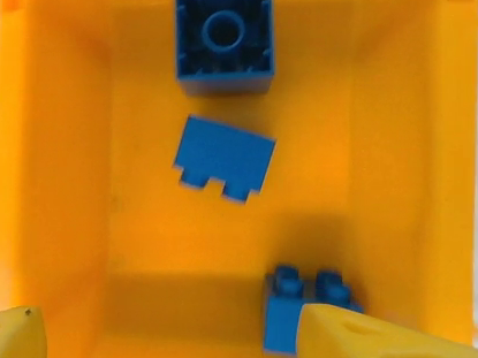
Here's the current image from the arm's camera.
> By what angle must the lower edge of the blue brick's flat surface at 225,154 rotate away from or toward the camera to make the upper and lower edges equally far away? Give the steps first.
Normal (right, down, forward): [-0.01, 0.06, -1.00]
Result: 0°
